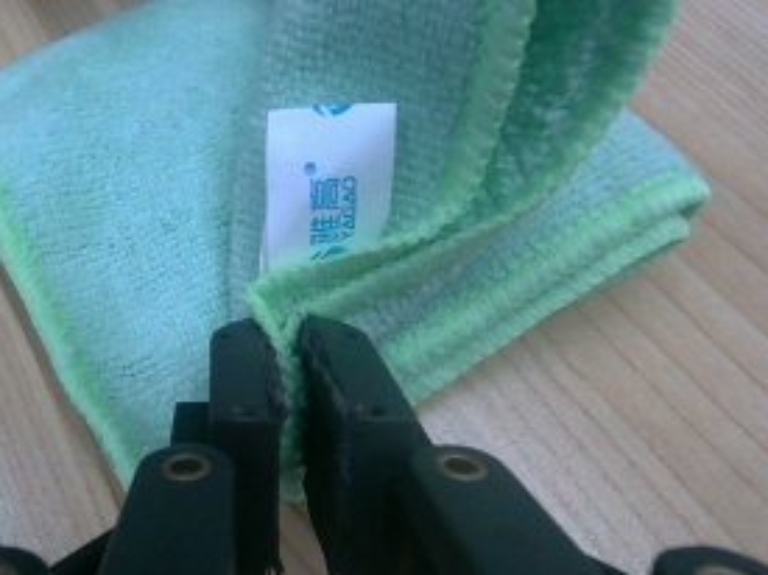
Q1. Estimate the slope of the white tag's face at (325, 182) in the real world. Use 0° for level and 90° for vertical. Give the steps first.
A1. Normal (right, down, forward): (0.23, 0.12, -0.97)
Up: (0.12, -0.47, -0.88)
Result: 35°

